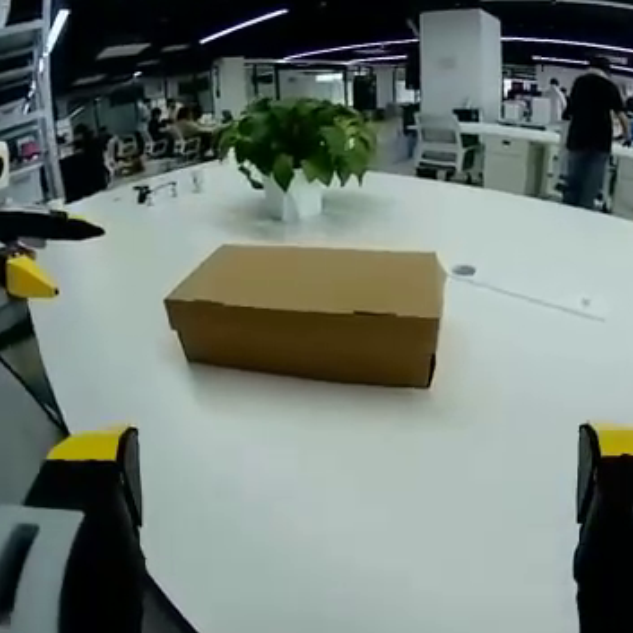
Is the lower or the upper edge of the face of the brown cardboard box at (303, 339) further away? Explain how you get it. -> Normal (right, down, forward): (-0.25, 0.56, -0.79)
Result: Lower
